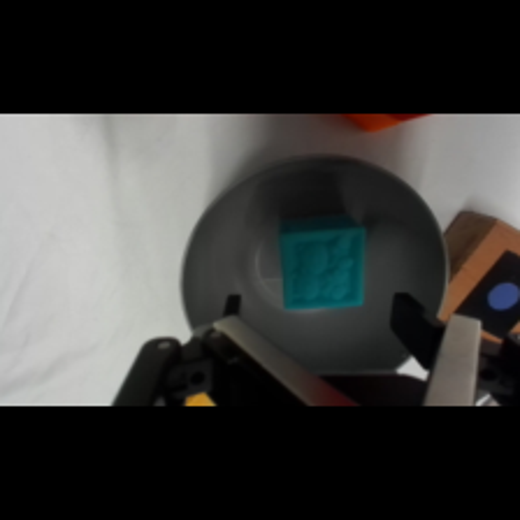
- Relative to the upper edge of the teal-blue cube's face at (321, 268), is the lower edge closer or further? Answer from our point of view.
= Further
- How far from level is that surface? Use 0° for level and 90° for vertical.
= 4 degrees
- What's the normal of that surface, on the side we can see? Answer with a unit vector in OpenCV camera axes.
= (-0.05, 0.25, -0.97)
